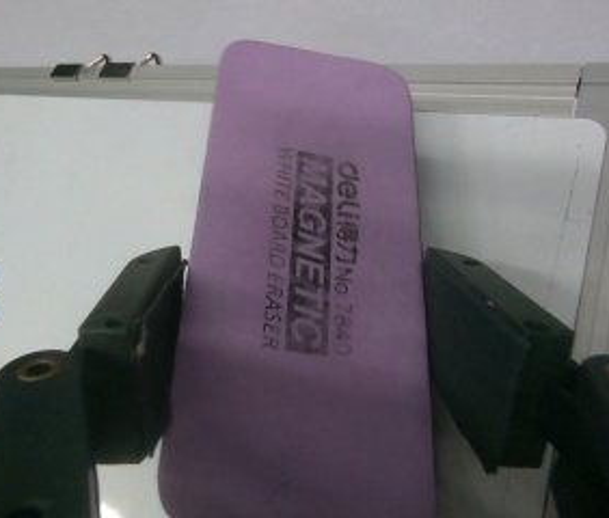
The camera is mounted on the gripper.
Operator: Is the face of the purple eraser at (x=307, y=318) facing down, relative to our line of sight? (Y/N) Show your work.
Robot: Normal (right, down, forward): (0.16, -0.36, -0.92)
Result: N
